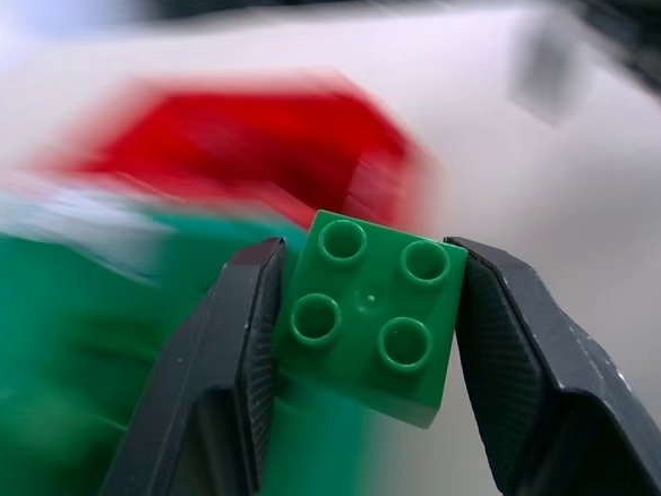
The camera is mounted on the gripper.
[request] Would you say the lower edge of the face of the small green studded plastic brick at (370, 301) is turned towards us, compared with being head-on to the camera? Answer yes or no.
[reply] yes
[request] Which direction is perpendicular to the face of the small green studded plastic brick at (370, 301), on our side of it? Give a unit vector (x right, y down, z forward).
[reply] (-0.08, -0.35, -0.93)
